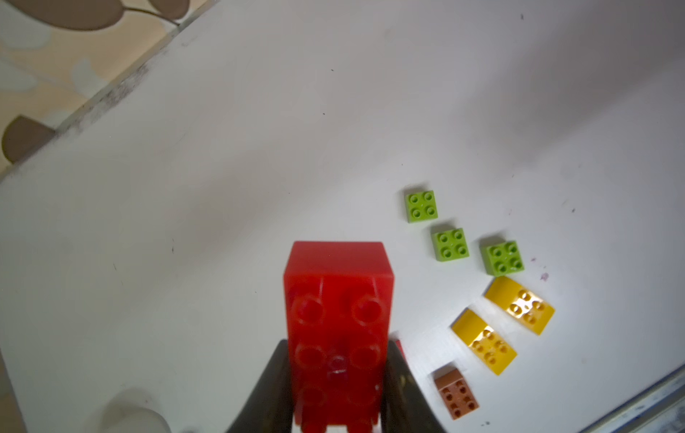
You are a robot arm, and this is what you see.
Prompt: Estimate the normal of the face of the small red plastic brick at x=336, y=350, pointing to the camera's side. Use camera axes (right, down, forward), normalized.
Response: x=0.02, y=0.28, z=-0.96

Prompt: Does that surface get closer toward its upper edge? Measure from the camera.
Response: Yes.

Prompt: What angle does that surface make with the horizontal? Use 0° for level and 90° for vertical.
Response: 24 deg.

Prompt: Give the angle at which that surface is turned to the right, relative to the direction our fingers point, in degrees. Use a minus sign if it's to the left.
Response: 0

